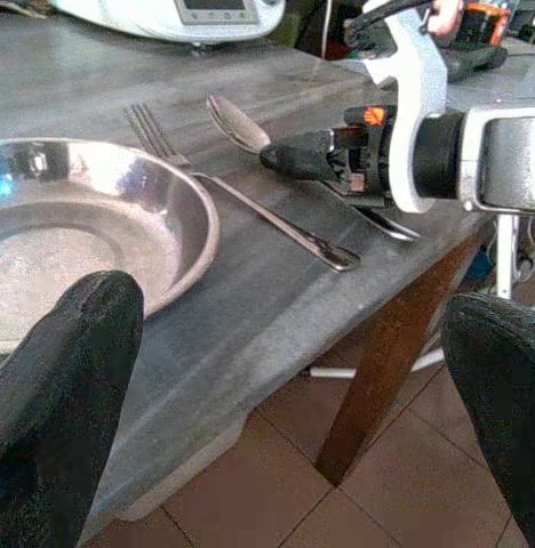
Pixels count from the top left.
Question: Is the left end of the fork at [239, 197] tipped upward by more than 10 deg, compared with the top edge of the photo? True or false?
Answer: True.

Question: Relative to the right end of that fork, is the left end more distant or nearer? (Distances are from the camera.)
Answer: More distant.

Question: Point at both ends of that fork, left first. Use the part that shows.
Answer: [118, 120] and [353, 269]

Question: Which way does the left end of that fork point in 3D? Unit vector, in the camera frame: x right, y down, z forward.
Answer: x=-0.71, y=-0.52, z=0.47

